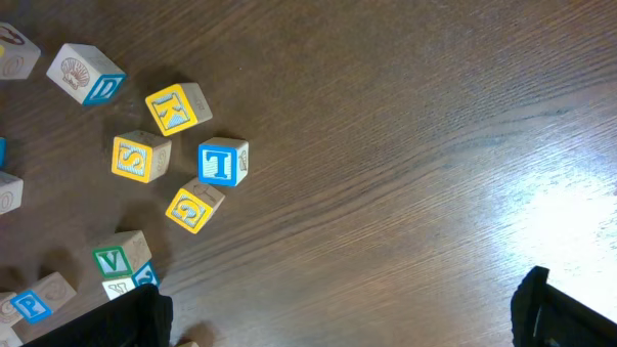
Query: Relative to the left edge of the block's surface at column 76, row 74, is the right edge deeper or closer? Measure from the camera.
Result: closer
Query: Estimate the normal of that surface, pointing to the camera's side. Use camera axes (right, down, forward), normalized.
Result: [-0.09, 0.31, -0.95]
